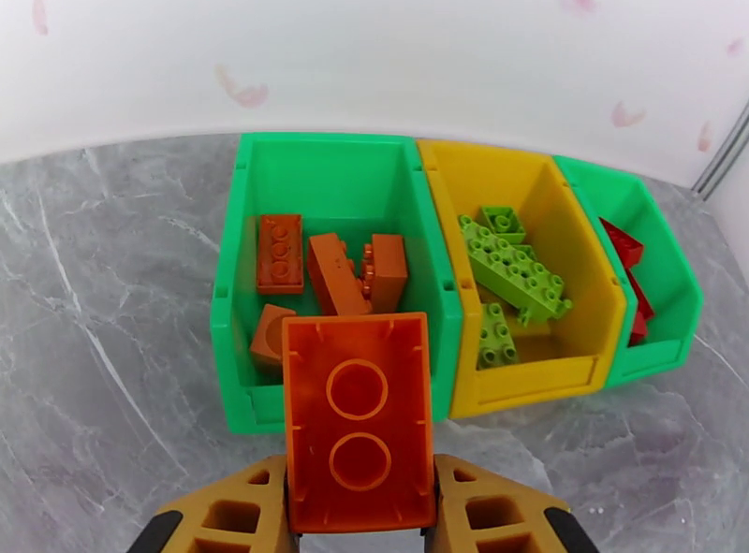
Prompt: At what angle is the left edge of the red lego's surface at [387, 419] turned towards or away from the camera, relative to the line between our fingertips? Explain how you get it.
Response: Normal (right, down, forward): (0.04, -0.34, -0.94)
Line between the fingertips: (1.00, 0.00, 0.04)
Result: 0 degrees

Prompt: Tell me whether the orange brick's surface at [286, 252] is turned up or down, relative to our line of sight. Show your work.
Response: Normal (right, down, forward): (0.22, -0.49, -0.84)
Result: up

